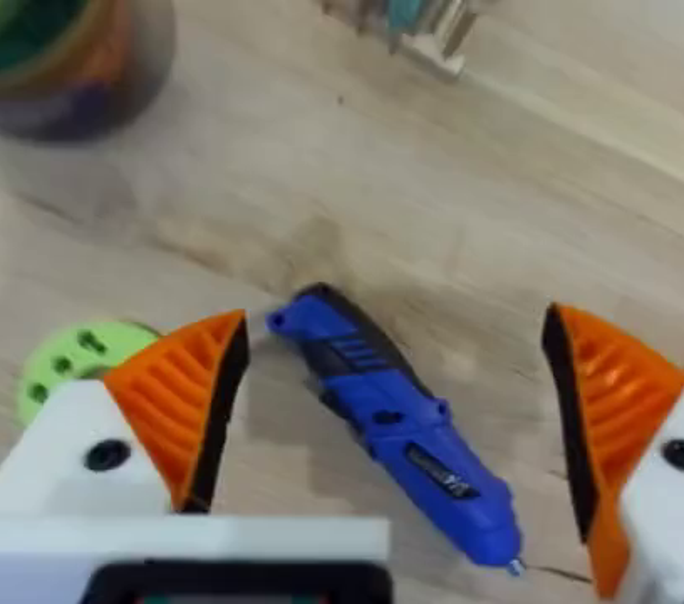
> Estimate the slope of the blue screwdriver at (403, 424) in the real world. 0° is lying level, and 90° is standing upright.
5 deg
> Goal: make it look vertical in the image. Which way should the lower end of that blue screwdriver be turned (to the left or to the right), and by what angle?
turn it 38 deg to the left
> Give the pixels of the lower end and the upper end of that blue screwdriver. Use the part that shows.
(520, 572) and (298, 292)
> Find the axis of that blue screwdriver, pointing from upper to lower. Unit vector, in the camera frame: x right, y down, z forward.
(0.62, 0.78, -0.04)
